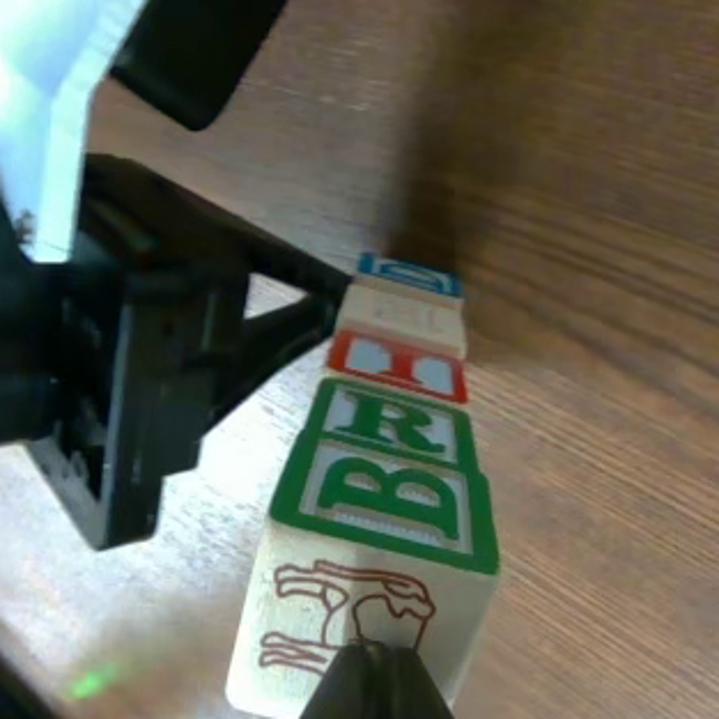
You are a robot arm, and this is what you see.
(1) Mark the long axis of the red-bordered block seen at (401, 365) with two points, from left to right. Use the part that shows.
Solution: (331, 348) and (471, 382)
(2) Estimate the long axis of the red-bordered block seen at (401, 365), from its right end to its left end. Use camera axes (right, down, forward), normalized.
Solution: (-0.97, -0.24, 0.05)
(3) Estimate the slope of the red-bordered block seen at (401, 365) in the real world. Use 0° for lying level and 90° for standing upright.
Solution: 29°
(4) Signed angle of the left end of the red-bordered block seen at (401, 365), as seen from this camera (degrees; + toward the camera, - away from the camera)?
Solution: 0
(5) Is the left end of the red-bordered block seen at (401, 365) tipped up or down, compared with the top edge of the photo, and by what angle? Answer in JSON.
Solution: {"direction": "up", "degrees": 14}
